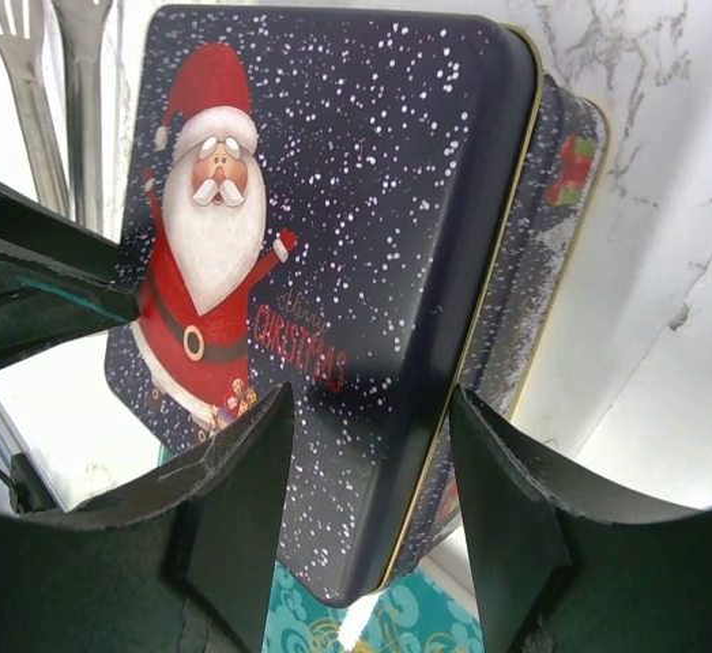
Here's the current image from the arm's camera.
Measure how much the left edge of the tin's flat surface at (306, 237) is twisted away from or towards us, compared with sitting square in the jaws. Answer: 41° away from us
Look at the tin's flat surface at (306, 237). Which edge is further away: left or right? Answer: the left edge
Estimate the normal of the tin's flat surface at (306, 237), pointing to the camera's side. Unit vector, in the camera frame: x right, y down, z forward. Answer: [-0.68, 0.05, -0.73]
